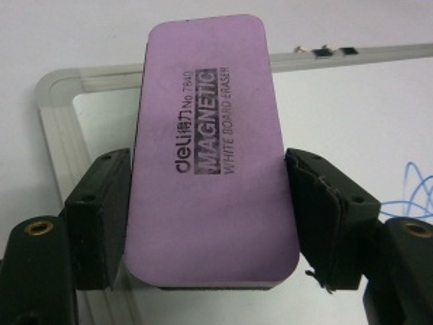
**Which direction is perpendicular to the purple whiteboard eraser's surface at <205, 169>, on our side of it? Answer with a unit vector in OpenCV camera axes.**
[0.09, -0.38, -0.92]

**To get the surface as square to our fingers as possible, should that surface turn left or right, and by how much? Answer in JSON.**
{"turn": "right", "degrees": 2}

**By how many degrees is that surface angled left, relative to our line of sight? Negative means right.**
-4

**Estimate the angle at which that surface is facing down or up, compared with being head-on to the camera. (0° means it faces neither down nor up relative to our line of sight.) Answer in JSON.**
{"direction": "up", "degrees": 21}

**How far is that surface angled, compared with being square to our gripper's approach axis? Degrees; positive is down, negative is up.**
-40

